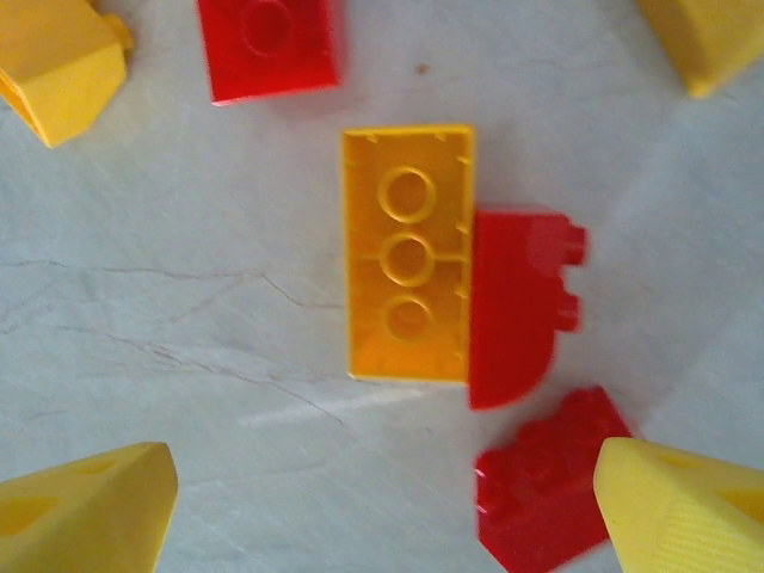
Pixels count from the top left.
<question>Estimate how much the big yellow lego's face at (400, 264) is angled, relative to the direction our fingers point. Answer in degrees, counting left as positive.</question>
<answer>9</answer>
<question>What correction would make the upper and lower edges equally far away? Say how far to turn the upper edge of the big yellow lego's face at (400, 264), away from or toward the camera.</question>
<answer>Turn it away from the camera by 11°</answer>
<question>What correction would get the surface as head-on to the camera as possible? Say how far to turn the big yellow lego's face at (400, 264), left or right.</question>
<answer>Turn it right by 6°</answer>
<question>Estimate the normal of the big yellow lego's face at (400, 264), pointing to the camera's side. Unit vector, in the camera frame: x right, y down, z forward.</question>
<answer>(-0.14, 0.23, -0.96)</answer>
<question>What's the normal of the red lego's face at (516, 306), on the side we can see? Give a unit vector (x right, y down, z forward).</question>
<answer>(-0.15, 0.22, -0.96)</answer>
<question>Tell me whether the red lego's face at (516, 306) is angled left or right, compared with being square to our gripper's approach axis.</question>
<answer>Left</answer>
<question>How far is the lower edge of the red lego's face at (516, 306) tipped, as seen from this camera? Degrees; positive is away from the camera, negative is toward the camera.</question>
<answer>15</answer>
